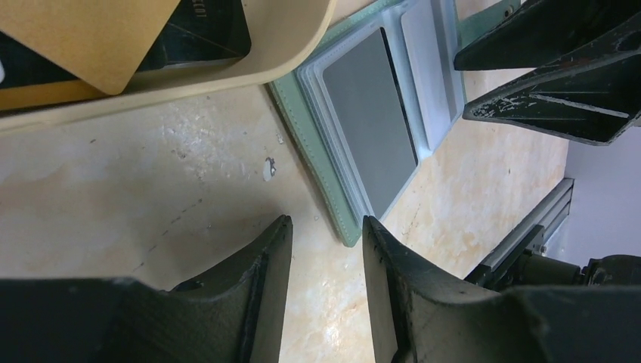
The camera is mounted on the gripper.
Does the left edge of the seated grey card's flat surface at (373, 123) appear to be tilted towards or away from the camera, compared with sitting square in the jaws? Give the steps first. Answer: Normal (right, down, forward): x=0.72, y=0.11, z=-0.69
Line between the fingertips: x=1.00, y=0.00, z=-0.02
Result: Towards the camera
